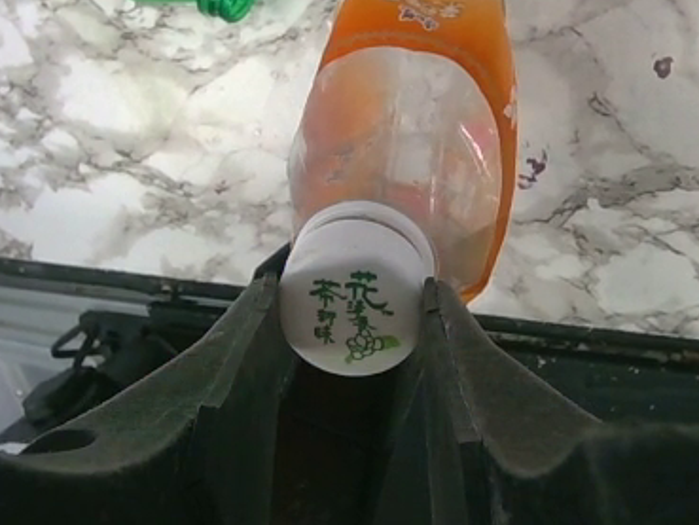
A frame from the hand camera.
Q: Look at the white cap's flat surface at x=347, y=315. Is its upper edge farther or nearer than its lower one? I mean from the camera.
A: Nearer
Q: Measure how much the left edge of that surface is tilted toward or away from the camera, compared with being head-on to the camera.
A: 4 deg away
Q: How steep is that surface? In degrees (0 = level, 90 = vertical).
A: 28 deg
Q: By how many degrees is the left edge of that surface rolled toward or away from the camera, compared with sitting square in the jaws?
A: 1 deg away
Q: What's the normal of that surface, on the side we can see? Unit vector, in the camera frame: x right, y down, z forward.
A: x=-0.06, y=0.52, z=-0.85
